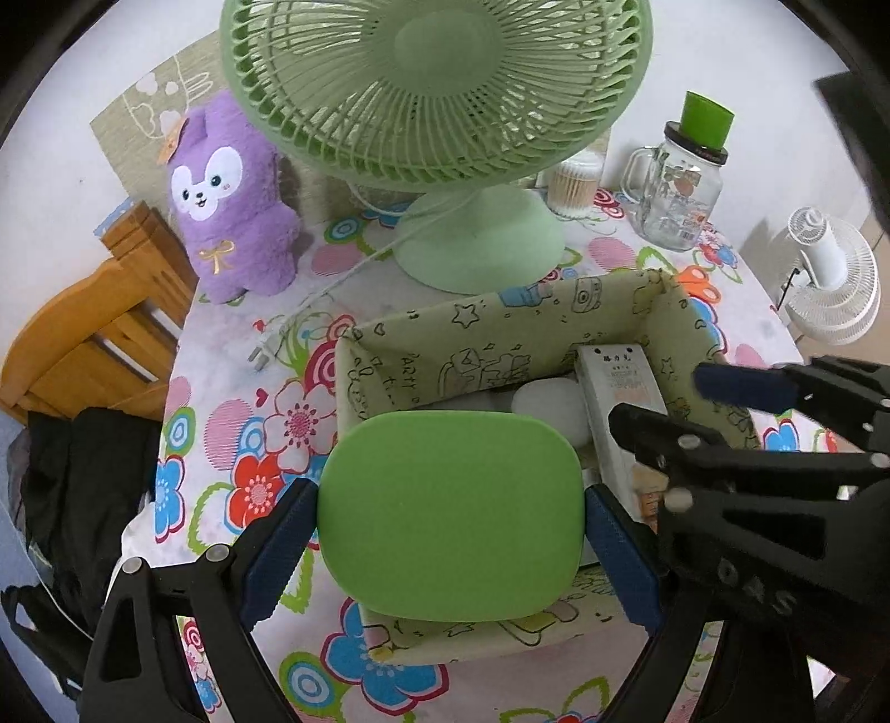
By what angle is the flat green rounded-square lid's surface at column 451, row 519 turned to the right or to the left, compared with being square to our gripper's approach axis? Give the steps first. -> Normal (right, down, forward): [-0.03, -0.39, -0.92]
Fingers: [0.00, -0.19, 0.98]
Result: 2 deg to the left
